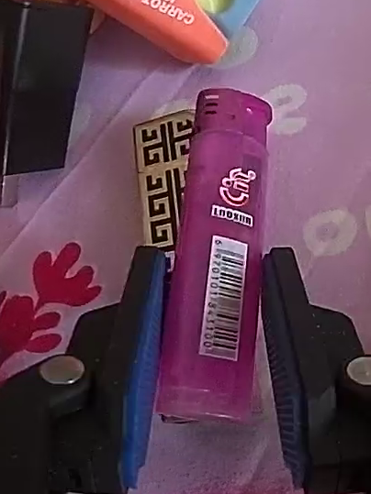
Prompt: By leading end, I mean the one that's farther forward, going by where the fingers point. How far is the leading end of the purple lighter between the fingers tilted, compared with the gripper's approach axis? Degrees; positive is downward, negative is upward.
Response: -39

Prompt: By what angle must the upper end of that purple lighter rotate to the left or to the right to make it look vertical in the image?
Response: turn it 4° left

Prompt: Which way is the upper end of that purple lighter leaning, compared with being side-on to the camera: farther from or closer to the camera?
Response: farther

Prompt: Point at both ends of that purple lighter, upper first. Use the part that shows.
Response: x=229, y=89 and x=203, y=420

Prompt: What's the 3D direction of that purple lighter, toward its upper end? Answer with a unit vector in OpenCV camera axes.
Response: [0.10, -0.91, 0.39]

